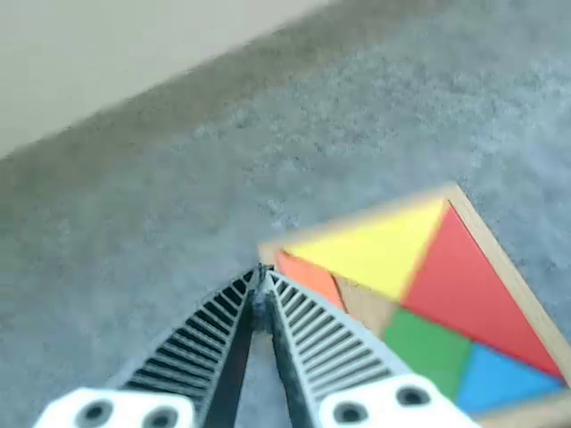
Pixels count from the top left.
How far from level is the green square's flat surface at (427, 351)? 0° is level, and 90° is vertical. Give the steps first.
Normal (right, down, forward): (-0.25, -0.63, -0.73)
Up: (-0.25, -0.63, -0.73)
Result: 0°
